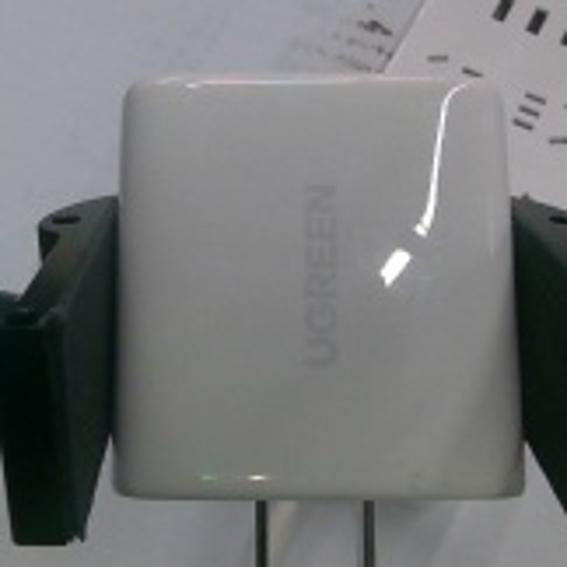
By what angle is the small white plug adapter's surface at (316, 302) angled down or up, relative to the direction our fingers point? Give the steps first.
Normal (right, down, forward): x=-0.02, y=-0.01, z=-1.00
Fingers: x=-0.06, y=-0.34, z=0.94
Result: up by 21 degrees
